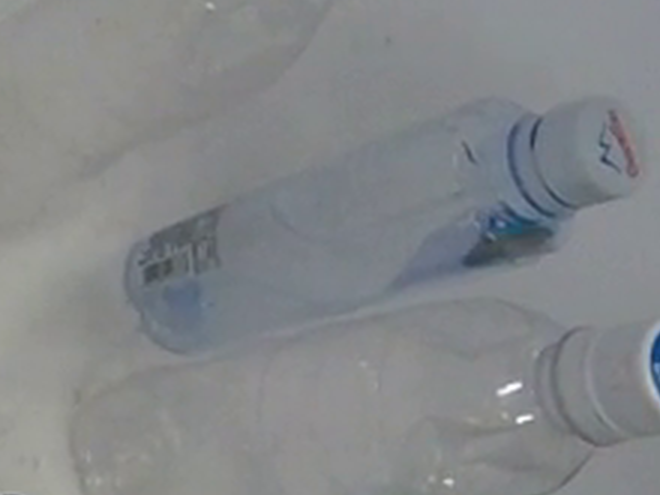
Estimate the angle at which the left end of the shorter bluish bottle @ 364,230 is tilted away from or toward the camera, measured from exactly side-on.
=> 36° away.
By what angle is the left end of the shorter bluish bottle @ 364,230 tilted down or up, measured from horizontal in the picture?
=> 20° down.
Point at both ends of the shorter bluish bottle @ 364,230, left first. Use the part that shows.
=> 134,313 and 637,132
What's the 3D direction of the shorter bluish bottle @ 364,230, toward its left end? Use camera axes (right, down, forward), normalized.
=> x=-0.75, y=0.29, z=0.60
